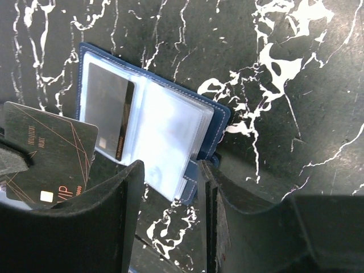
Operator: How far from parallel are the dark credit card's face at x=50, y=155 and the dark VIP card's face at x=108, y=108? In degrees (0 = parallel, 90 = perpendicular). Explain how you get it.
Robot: Normal (right, down, forward): x=0.10, y=0.53, z=-0.85
Other normal: x=-0.48, y=0.31, z=-0.82
Result: 36 deg
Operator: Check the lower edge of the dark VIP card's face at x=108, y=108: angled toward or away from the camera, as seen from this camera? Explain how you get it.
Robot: Normal (right, down, forward): x=-0.48, y=0.31, z=-0.82
Result: away
